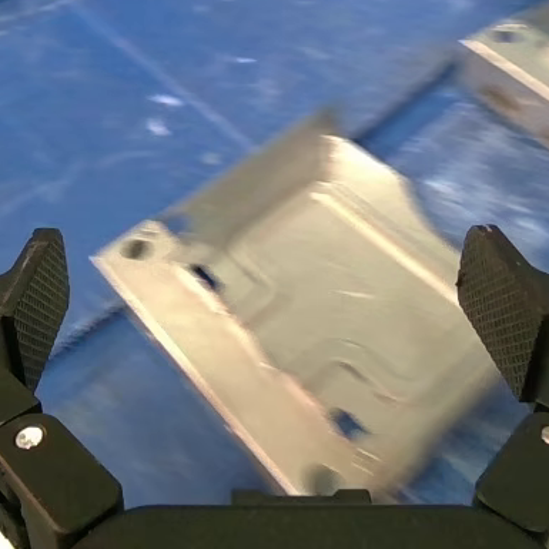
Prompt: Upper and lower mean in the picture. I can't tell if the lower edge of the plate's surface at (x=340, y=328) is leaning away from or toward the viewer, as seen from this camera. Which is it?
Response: toward

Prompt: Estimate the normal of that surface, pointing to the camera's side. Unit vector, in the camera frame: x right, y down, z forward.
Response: (-0.07, -0.53, -0.84)

